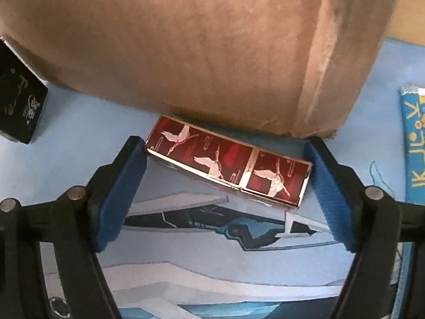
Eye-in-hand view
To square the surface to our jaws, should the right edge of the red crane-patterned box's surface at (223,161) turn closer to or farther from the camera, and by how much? Turn it farther from the camera by 7 degrees
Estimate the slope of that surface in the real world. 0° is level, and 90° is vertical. 0 degrees
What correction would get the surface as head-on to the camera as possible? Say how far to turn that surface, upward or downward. Turn it downward by 17 degrees
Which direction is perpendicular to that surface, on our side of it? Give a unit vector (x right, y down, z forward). (-0.15, -0.30, -0.94)
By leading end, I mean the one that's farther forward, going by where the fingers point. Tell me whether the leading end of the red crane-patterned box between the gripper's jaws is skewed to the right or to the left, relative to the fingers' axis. To the left
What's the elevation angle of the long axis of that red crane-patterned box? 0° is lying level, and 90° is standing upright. 0 degrees
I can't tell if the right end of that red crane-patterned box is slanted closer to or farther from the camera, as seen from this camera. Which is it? Closer to the camera
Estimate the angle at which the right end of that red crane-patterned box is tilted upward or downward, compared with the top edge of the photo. Downward by 21 degrees
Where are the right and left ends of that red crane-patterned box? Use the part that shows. (305,189) and (151,129)
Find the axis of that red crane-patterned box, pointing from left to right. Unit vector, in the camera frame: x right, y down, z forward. (0.89, 0.37, -0.26)
